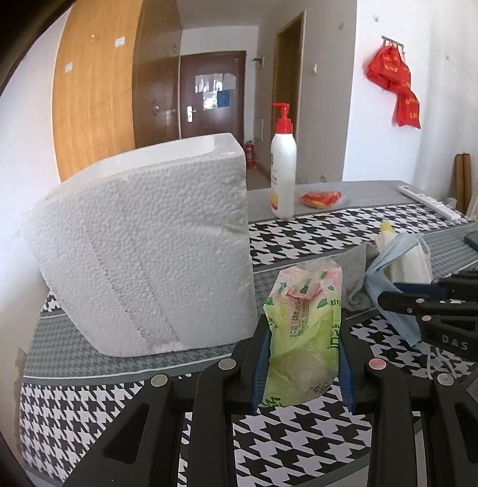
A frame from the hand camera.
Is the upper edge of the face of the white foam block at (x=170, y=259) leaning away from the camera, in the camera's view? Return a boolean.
false
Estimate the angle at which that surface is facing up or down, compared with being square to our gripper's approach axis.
22 deg down
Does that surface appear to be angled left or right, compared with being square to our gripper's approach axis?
right
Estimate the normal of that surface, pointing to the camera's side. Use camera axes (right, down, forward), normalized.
[0.13, 0.52, -0.85]
